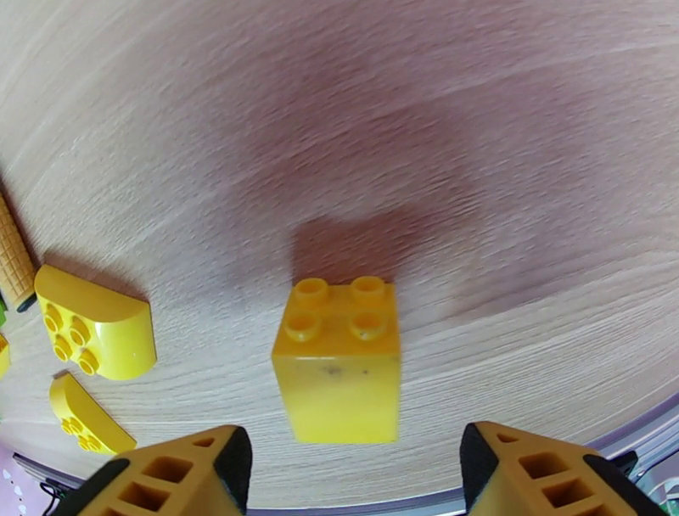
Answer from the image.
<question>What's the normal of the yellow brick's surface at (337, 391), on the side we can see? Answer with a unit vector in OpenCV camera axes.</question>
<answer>x=-0.10, y=0.45, z=-0.89</answer>
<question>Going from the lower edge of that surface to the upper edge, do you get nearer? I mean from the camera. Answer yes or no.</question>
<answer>Yes.</answer>
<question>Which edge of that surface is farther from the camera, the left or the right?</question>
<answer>The left edge.</answer>
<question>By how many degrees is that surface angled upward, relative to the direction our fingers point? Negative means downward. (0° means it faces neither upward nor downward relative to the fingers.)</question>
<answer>-1</answer>
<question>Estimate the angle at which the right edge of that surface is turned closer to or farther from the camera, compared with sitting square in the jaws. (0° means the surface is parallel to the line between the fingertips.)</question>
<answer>4° closer to the camera.</answer>
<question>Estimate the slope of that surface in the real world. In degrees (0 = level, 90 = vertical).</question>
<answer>2°.</answer>
